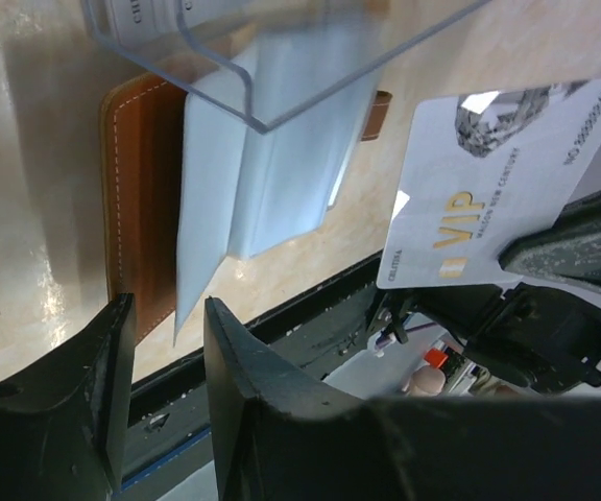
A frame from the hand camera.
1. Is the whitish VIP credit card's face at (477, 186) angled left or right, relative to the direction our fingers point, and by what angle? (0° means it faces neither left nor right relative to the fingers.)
left by 4 degrees
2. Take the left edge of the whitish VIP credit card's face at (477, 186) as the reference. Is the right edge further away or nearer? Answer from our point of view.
further away
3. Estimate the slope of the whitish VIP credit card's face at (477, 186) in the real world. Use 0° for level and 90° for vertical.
41 degrees
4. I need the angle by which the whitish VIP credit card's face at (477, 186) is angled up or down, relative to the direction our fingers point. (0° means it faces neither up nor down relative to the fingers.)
up by 4 degrees
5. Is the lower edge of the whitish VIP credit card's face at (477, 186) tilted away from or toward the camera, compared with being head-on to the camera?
away
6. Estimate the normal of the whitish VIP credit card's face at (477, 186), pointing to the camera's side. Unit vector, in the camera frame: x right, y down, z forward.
(0.13, 0.72, -0.68)
